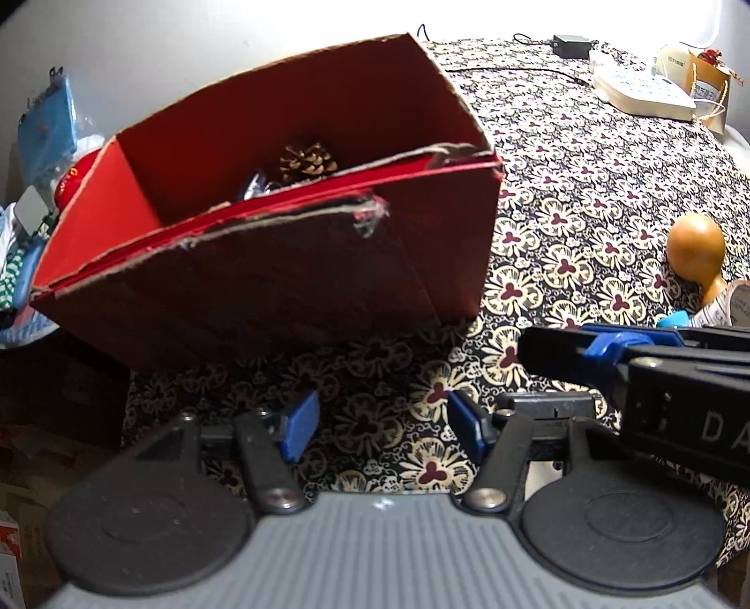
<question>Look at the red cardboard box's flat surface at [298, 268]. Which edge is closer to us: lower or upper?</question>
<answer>Upper</answer>
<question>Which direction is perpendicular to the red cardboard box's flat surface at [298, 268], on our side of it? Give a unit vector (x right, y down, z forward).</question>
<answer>x=0.13, y=0.86, z=-0.49</answer>
